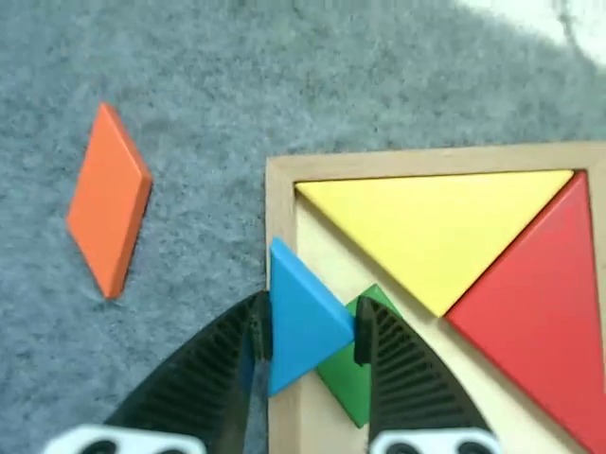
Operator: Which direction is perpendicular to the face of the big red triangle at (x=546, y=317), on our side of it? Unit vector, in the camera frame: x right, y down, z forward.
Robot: x=-0.10, y=-0.09, z=-0.99
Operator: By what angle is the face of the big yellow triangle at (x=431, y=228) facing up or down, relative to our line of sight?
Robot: 7 deg up
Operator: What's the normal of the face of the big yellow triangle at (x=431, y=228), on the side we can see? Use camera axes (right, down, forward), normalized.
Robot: x=-0.12, y=-0.12, z=-0.99
